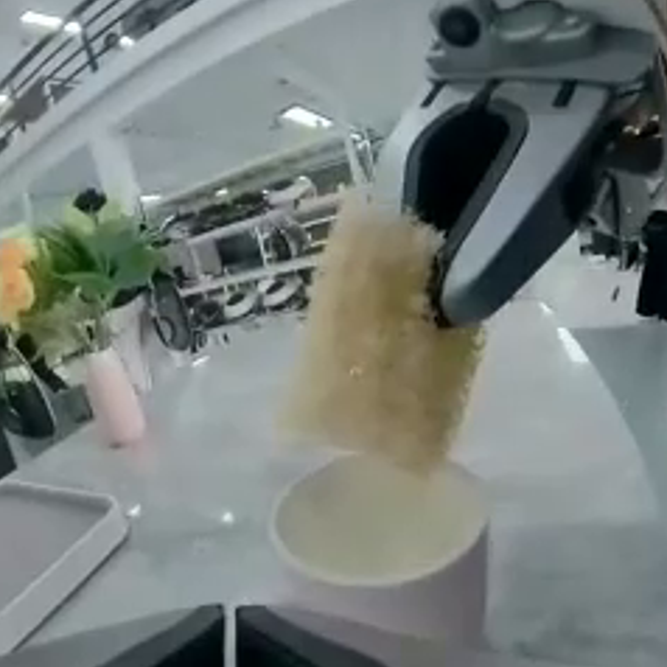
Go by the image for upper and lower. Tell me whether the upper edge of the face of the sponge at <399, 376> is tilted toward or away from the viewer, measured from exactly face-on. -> toward the viewer
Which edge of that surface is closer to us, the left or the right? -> the left edge
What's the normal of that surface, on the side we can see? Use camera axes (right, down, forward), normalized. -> [0.37, 0.16, -0.92]
